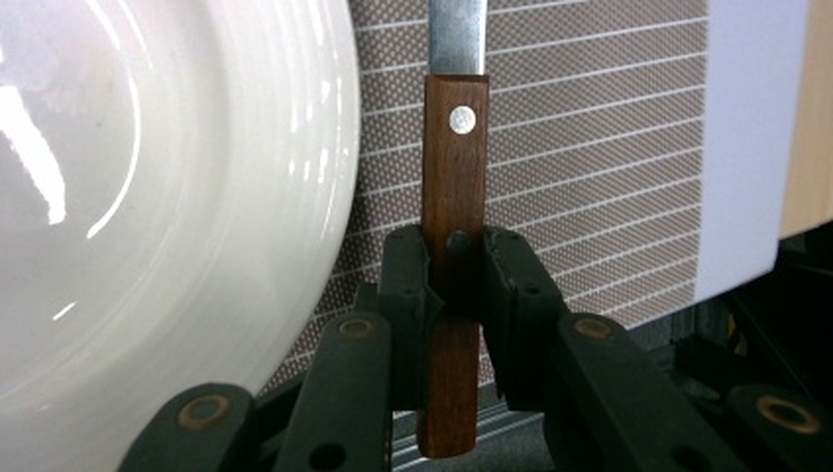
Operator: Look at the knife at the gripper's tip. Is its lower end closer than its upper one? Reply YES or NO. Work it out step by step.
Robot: Ends: lower (453, 458); upper (456, 0)
Axis, upper to lower (right, down, forward): [0.01, 0.98, 0.18]
Result: NO
